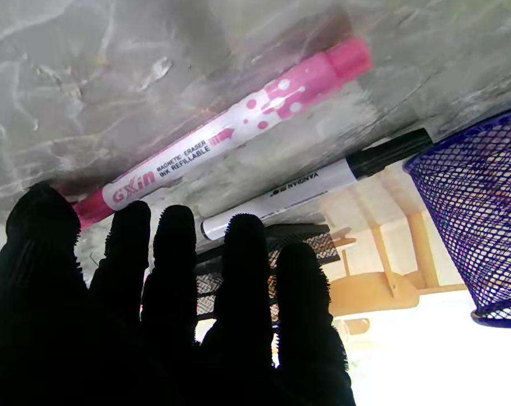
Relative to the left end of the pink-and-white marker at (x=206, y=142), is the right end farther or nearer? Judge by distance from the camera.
Nearer.
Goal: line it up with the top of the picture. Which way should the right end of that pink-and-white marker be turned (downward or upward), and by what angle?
Turn it downward by 30°.
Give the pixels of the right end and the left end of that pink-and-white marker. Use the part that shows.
(x=368, y=47) and (x=76, y=218)
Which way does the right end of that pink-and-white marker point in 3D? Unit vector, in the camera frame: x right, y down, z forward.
(0.89, -0.41, -0.21)
